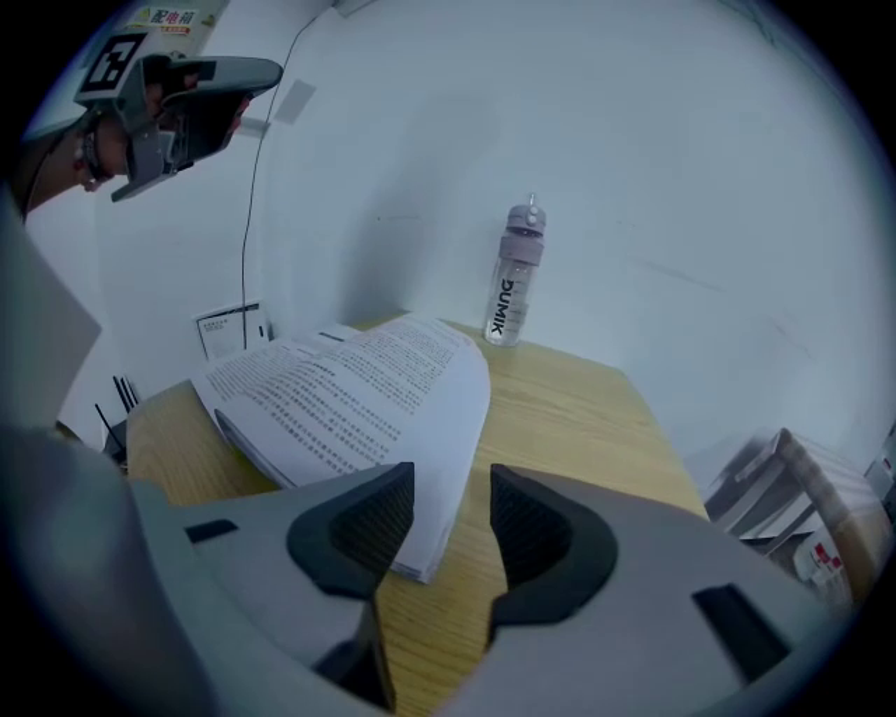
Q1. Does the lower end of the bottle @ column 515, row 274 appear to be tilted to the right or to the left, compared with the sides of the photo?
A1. to the left

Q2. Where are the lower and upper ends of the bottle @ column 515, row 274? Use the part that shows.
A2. column 497, row 345 and column 533, row 195

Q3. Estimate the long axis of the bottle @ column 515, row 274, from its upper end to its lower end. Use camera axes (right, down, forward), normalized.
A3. [-0.17, 0.90, 0.40]

